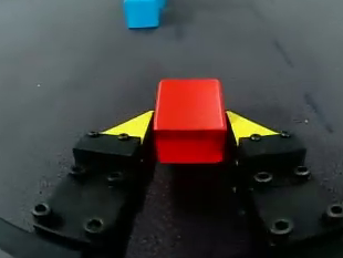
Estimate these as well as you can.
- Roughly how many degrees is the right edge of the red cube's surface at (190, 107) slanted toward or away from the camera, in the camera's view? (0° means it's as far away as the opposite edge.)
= toward by 1 deg
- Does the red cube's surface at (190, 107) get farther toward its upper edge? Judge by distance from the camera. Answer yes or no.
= yes
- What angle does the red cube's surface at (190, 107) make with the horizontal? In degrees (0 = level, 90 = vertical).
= 1 deg
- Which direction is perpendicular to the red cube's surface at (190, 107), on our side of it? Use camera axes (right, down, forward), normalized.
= (-0.06, -0.58, -0.81)
